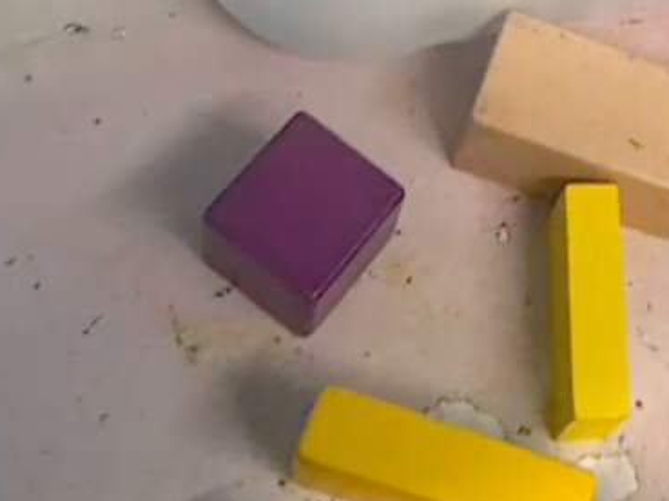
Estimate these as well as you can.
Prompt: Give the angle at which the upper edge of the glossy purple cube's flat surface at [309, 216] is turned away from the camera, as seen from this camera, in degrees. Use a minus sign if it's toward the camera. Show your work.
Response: Normal (right, down, forward): (0.07, -0.25, -0.97)
Result: 16

